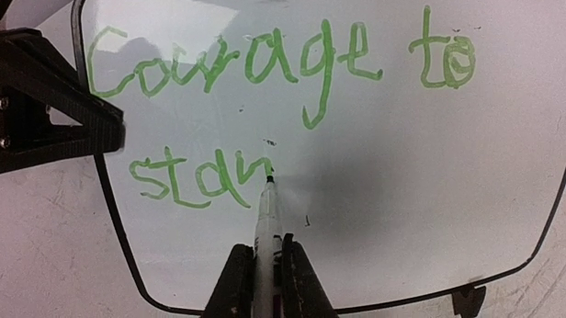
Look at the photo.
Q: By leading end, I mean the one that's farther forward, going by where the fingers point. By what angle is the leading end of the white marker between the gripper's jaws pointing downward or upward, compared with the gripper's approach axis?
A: 18° down
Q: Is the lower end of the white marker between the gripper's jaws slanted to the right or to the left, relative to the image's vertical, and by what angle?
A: 1° left
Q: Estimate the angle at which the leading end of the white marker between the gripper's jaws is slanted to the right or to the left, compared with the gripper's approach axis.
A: 1° right
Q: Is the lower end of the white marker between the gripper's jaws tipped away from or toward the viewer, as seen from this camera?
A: toward
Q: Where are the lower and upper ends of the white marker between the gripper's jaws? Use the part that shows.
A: (266,317) and (269,175)
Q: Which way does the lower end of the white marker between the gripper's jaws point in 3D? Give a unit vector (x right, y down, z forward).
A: [0.03, 0.33, -0.94]
